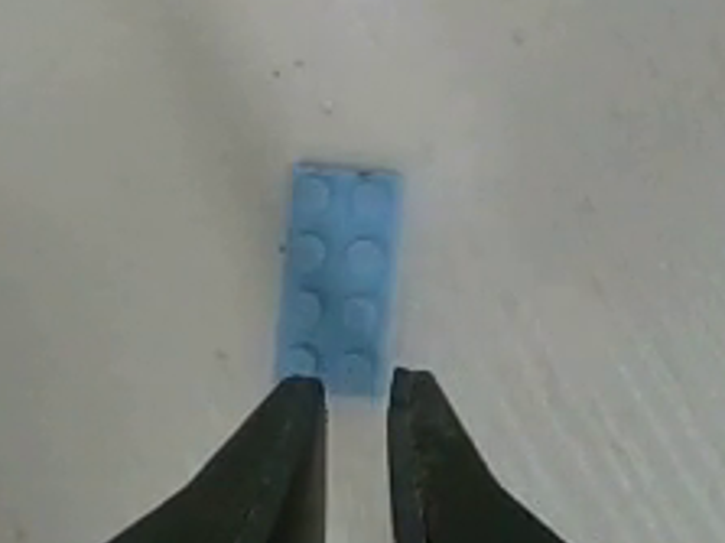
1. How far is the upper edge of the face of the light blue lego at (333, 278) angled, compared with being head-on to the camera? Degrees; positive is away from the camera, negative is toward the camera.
-3
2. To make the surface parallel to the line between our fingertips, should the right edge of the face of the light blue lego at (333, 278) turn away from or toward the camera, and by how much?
turn it away from the camera by 7 deg
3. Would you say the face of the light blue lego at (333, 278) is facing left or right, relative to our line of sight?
left
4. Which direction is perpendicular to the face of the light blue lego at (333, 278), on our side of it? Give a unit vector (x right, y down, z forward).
(-0.16, 0.04, -0.99)
